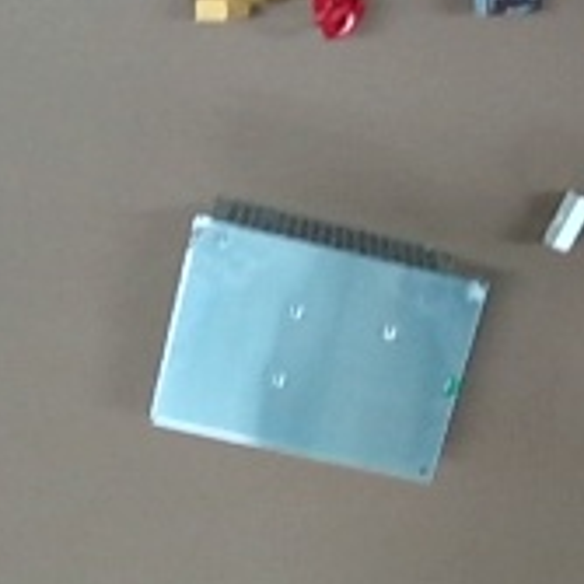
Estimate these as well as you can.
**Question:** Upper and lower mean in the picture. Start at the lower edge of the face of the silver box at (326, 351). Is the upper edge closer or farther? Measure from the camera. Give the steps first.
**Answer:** Normal (right, down, forward): [-0.05, 0.33, -0.94]
Result: closer

